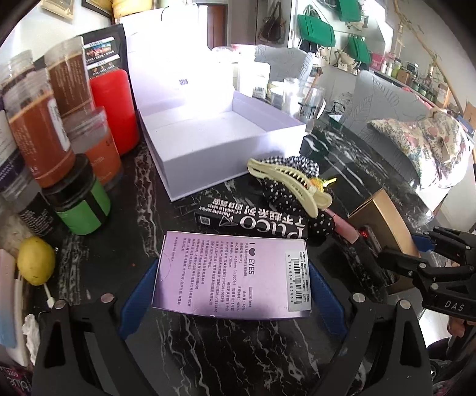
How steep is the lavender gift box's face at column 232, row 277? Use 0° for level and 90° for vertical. 7°.
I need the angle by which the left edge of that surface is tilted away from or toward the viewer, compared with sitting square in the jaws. 1° away.
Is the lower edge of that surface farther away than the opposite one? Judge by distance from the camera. No.
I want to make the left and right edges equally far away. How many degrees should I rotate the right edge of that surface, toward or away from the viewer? 0°.
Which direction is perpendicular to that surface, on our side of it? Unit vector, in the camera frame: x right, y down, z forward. x=0.03, y=-0.59, z=-0.80
